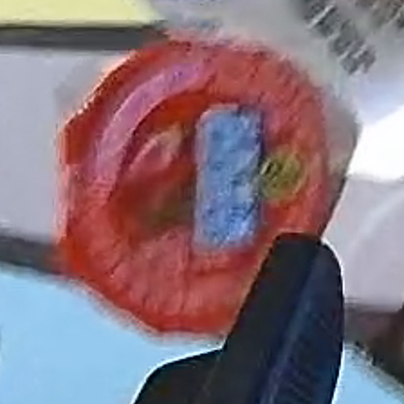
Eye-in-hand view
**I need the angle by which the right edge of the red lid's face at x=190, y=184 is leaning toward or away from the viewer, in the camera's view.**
away by 25°

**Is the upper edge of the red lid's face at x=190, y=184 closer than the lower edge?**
yes

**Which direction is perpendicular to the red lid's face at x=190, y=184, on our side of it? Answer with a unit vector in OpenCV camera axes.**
[0.42, 0.28, -0.87]

